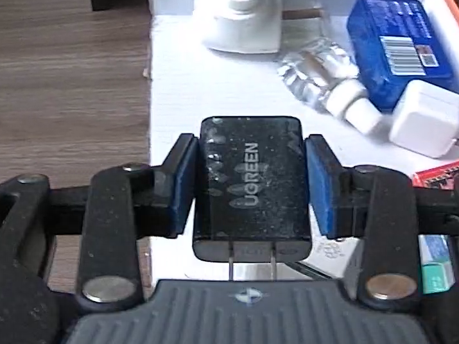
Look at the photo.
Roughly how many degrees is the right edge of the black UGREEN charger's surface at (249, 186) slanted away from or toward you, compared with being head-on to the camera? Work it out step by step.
Normal (right, down, forward): x=-0.05, y=-0.42, z=-0.91
Result: 1° toward.
